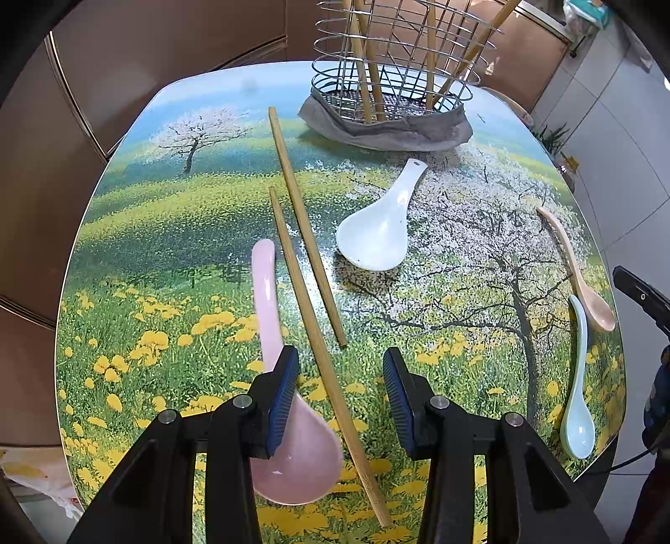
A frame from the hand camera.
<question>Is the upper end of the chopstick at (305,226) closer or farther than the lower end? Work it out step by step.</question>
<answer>Ends: upper (269,107); lower (343,346)
Axis, lower to upper (right, down, forward): x=-0.30, y=-0.88, z=0.36
Result: farther</answer>
